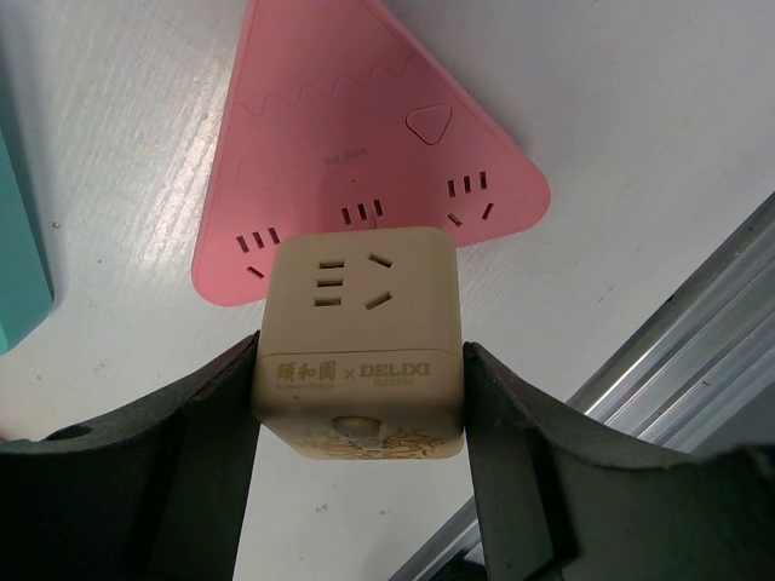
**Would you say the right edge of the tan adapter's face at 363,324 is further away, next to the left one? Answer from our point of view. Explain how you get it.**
Normal (right, down, forward): [-0.12, -0.55, -0.83]
Result: no

